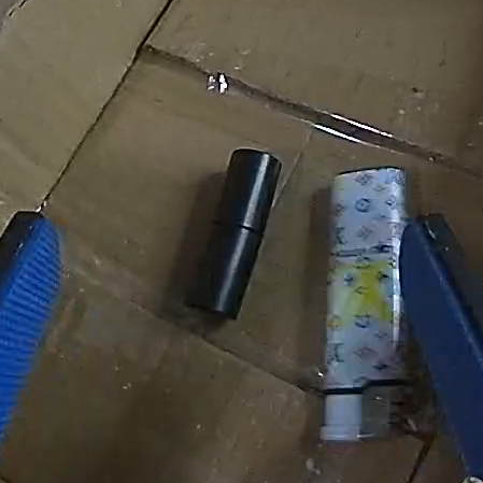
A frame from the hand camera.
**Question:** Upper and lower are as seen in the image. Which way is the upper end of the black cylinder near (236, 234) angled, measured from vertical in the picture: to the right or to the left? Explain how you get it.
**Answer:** Ends: upper (262, 151); lower (210, 317)
Result: right

